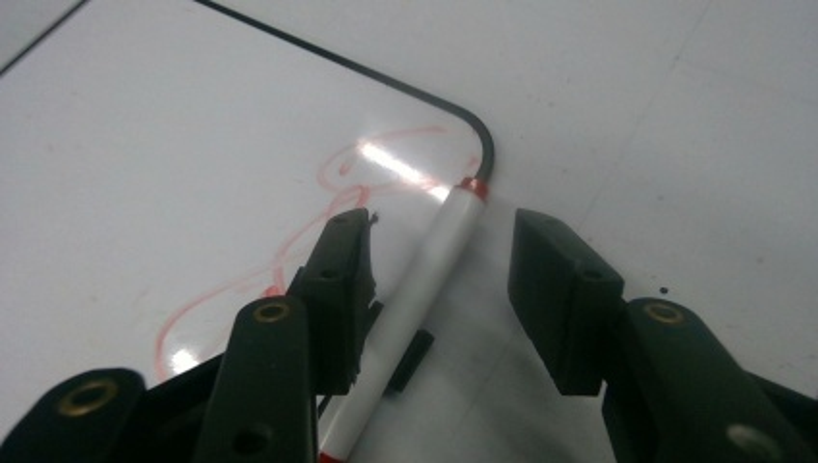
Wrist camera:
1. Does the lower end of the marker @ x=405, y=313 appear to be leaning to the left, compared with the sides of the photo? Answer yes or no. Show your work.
Ends: lower x=328, y=456; upper x=475, y=185
Result: yes
